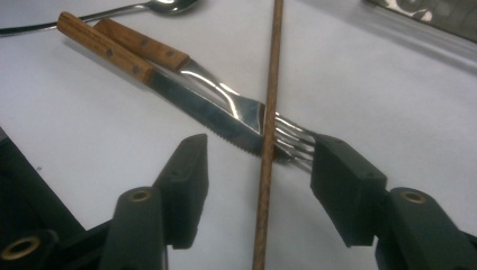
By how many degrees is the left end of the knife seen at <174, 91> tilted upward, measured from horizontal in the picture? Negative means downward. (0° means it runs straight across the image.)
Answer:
32
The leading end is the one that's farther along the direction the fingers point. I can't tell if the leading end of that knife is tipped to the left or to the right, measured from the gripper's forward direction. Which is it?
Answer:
To the left
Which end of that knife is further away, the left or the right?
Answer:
The left end
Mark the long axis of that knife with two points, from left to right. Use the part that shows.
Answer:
<58, 18> and <263, 148>
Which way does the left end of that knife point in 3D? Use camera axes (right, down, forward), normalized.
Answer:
[-0.82, -0.52, 0.24]
